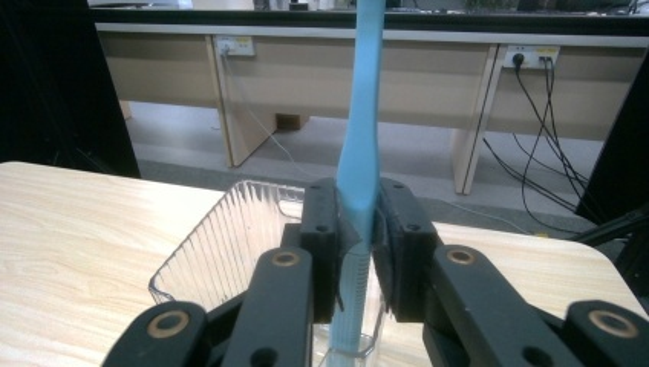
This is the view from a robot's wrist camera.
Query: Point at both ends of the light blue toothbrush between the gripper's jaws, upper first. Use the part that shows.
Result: (371, 0) and (351, 352)
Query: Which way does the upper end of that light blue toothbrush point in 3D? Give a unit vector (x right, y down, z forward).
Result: [0.04, -0.99, -0.15]
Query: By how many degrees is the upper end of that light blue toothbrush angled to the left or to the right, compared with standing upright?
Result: 0 degrees.
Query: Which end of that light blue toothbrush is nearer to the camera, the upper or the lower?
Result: Upper.
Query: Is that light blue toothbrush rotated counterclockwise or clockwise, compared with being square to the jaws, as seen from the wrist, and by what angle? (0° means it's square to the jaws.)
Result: 2 degrees CW.
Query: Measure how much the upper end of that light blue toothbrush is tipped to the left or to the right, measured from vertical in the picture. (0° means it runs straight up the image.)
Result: 3 degrees right.
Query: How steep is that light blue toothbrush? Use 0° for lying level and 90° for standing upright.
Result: 66 degrees.
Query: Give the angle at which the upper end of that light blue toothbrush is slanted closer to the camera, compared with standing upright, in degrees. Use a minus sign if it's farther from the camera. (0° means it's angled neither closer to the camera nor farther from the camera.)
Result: -24
